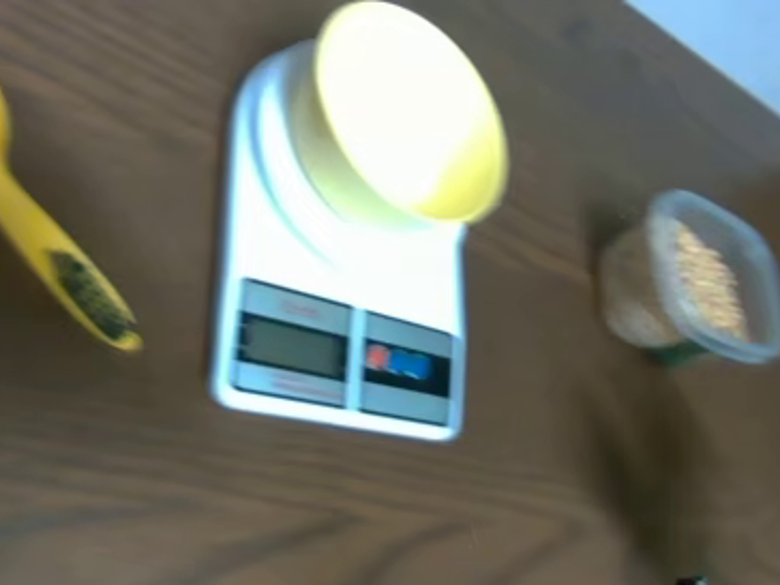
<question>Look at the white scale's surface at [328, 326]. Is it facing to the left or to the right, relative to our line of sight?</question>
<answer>To the right</answer>
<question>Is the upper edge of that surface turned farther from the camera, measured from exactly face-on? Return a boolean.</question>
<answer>True</answer>
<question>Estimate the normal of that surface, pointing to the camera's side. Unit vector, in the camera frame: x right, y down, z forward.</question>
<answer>[0.62, -0.22, -0.75]</answer>
